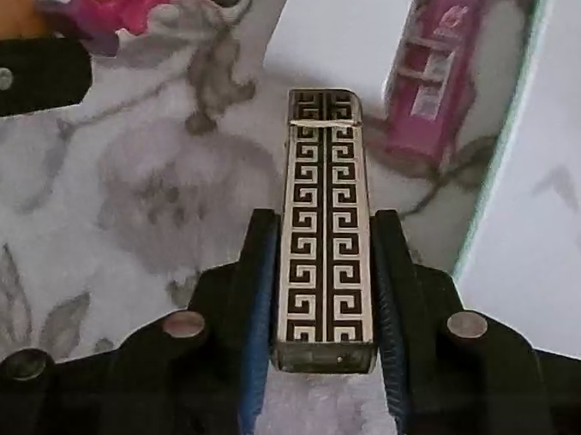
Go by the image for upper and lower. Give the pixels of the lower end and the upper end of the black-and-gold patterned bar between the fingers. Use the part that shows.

324,373 and 327,88

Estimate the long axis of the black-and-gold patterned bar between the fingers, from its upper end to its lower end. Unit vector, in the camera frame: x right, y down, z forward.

(-0.06, 0.75, -0.66)

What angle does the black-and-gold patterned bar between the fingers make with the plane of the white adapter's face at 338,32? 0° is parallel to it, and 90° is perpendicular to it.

32 degrees

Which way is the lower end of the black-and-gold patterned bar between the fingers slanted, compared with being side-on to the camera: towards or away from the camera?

towards

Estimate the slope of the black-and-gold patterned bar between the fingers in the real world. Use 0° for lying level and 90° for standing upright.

31 degrees

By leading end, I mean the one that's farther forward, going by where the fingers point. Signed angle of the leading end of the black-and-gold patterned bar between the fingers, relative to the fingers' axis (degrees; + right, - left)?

1

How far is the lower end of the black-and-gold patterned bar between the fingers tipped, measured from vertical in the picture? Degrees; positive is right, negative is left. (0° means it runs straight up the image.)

-1

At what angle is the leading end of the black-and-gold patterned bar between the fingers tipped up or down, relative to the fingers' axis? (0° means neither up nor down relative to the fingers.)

20 degrees up

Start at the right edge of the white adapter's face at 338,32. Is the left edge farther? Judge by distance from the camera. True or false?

true

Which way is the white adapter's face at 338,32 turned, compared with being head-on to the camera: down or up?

up

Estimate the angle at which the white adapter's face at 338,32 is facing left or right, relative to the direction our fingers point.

12 degrees left

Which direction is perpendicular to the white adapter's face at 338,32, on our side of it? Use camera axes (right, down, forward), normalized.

(-0.21, -0.16, -0.96)

